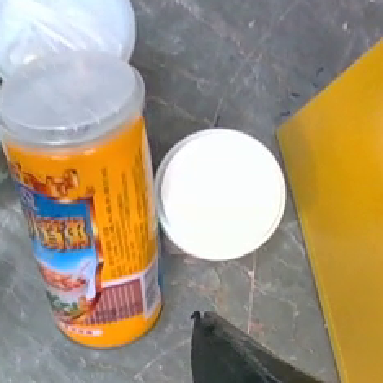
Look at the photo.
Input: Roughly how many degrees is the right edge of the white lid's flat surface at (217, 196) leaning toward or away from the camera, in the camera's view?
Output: Away from the camera by 10°.
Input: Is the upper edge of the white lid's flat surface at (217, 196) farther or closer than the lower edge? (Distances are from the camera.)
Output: Farther.
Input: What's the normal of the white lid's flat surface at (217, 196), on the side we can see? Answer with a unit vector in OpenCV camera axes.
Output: x=0.13, y=-0.17, z=-0.98
